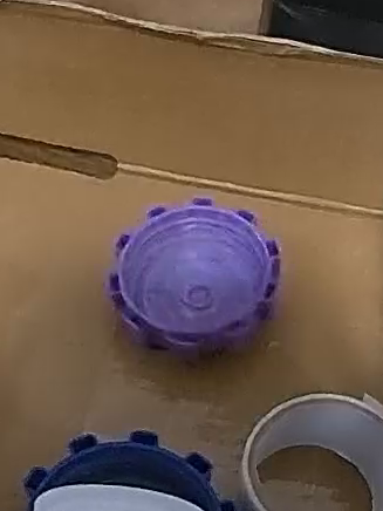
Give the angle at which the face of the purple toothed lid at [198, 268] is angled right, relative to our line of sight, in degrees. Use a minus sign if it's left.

3

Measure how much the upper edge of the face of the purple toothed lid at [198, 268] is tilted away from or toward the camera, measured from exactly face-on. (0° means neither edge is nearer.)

33° away from the camera

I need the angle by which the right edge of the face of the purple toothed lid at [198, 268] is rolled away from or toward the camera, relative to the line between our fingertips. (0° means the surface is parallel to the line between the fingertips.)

2° away from the camera

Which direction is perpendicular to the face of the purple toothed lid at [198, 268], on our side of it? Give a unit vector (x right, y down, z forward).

x=0.04, y=-0.56, z=-0.83

